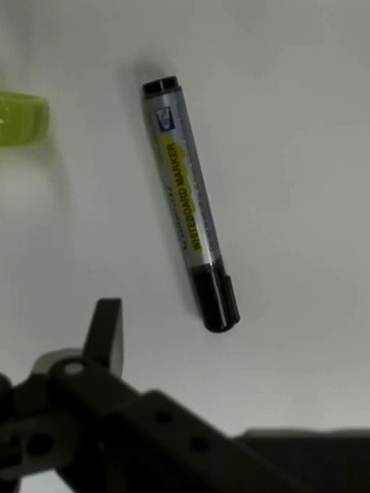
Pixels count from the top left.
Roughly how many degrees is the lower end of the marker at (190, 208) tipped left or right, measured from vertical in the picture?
15° right.
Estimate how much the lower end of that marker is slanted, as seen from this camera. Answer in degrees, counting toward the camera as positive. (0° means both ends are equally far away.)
-13
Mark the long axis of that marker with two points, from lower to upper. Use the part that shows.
(223, 331) and (157, 80)
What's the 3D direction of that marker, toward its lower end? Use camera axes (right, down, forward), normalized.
x=0.25, y=0.93, z=0.27
